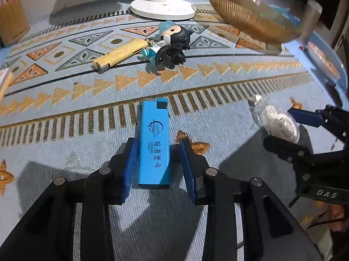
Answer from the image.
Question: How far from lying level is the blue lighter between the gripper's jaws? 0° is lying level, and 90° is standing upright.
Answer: 2°.

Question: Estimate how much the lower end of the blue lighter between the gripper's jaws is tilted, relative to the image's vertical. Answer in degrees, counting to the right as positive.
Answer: 1

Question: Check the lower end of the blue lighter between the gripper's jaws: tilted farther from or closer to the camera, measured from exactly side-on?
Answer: Closer to the camera.

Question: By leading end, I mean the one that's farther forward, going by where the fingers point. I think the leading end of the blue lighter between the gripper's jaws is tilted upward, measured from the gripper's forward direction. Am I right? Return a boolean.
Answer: True

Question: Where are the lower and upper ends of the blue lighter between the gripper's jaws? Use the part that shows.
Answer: (155, 189) and (153, 98)

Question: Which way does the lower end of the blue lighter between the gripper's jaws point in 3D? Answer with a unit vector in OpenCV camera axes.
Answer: [0.08, 0.91, -0.41]

